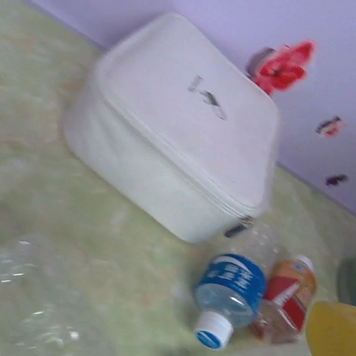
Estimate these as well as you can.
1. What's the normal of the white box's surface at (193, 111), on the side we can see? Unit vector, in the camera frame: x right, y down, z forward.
x=0.60, y=-0.49, z=-0.64
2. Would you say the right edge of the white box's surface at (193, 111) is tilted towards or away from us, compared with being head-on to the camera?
Away
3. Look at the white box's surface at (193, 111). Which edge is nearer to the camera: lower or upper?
Lower
